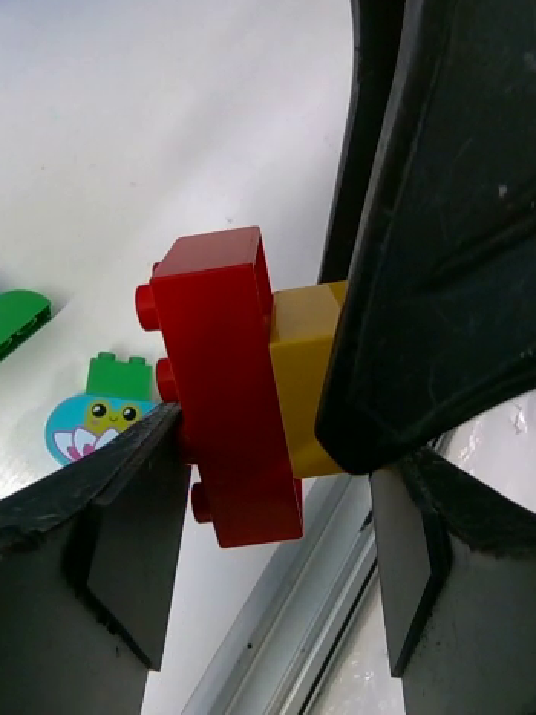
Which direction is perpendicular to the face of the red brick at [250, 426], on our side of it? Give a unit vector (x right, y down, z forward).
x=-0.08, y=0.48, z=-0.87

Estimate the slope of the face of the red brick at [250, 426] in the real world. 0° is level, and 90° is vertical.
46 degrees

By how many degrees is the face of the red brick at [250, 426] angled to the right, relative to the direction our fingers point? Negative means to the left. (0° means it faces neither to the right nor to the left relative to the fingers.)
-1

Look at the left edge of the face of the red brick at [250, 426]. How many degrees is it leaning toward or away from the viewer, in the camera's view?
away by 7 degrees

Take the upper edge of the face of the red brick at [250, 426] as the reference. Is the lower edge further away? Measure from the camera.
yes

